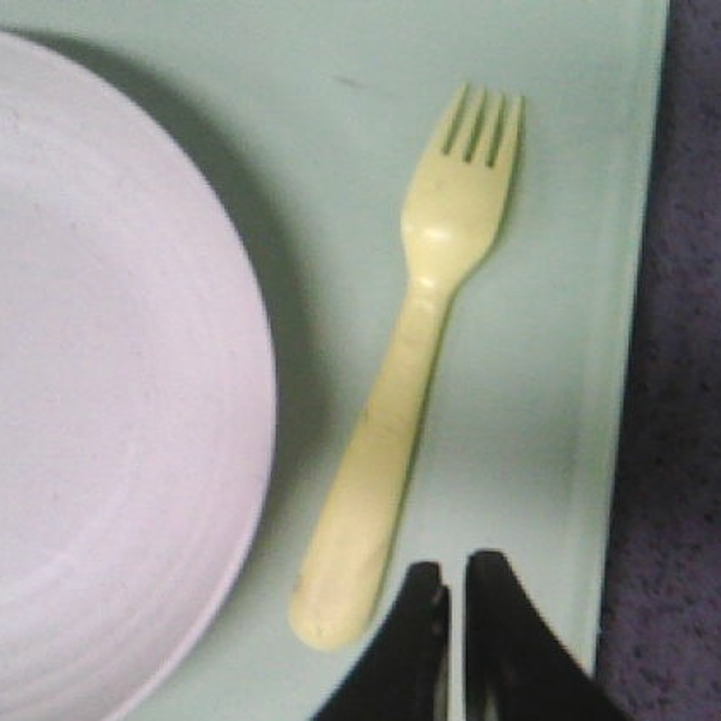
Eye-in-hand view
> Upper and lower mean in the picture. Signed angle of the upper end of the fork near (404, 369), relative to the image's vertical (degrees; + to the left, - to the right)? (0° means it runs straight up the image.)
-17
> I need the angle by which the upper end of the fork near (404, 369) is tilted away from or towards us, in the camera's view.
3° away from us.
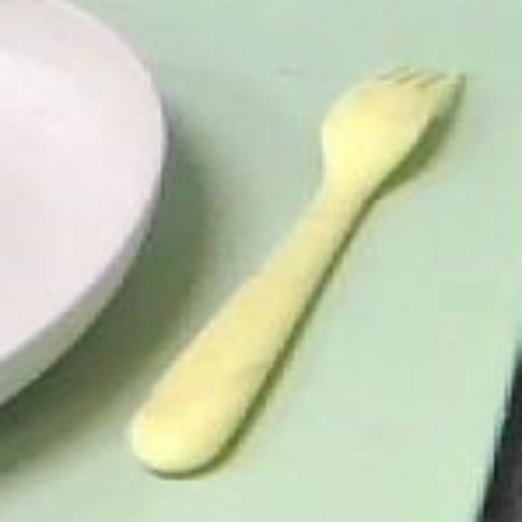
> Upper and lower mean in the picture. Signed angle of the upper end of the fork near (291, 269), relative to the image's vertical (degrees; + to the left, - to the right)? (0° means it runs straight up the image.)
-32
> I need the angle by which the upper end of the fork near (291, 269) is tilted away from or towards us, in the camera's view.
47° away from us.
